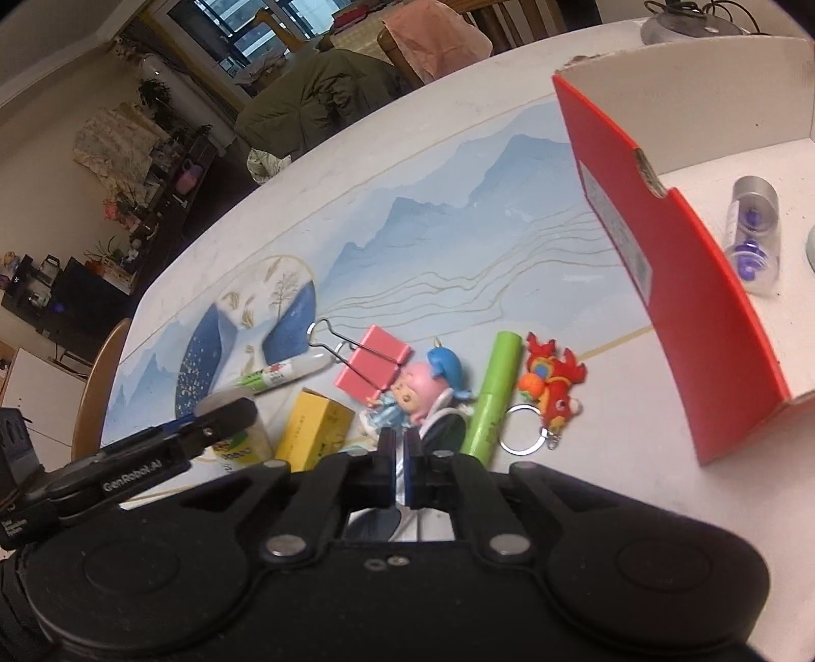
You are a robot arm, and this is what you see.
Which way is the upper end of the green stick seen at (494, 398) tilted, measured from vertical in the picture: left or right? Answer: right
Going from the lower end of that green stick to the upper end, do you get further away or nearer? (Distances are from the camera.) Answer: further away
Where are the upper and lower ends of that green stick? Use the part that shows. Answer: (512, 332) and (474, 464)
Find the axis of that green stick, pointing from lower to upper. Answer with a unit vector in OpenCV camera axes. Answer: (0.33, -0.87, 0.36)
